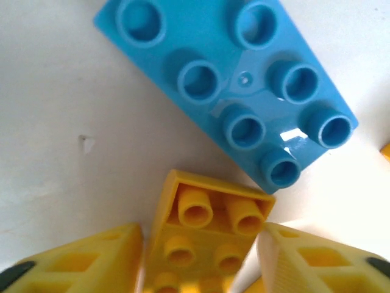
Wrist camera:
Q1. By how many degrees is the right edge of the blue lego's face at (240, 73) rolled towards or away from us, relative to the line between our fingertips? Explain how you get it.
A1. Normal (right, down, forward): [0.12, 0.39, -0.91]
Line between the fingertips: [1.00, -0.02, -0.02]
Result: away from us by 7 degrees

